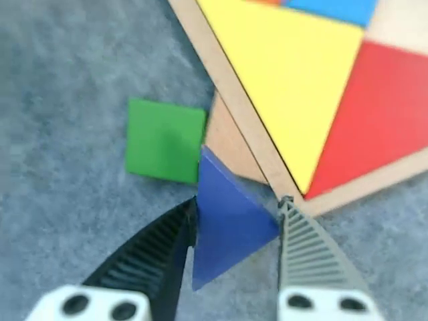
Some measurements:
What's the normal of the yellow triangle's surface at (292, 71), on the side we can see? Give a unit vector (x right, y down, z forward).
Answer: x=-0.19, y=0.28, z=-0.94
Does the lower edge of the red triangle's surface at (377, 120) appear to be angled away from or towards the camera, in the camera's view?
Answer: Away
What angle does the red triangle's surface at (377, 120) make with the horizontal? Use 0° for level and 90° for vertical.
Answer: 3 deg
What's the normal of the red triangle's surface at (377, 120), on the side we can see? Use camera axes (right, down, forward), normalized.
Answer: x=-0.13, y=0.27, z=-0.95
